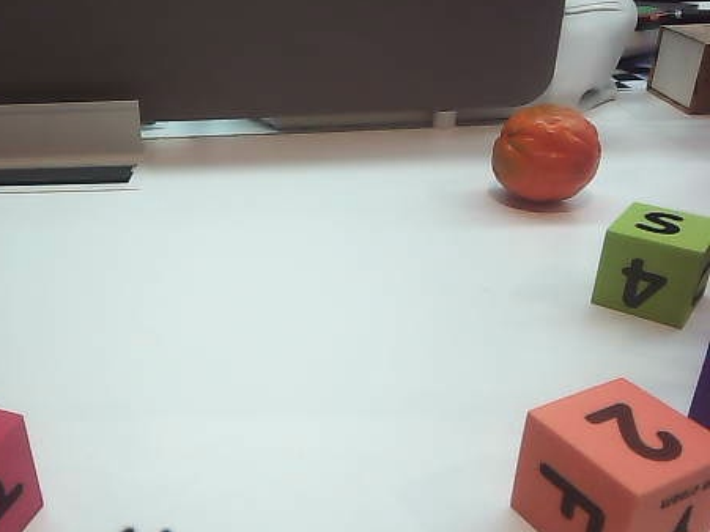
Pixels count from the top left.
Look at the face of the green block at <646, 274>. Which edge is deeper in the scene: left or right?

left

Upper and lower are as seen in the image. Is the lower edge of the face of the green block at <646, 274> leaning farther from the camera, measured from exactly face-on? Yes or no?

yes

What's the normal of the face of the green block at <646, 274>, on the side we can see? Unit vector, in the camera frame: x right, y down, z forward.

x=-0.58, y=0.40, z=-0.71

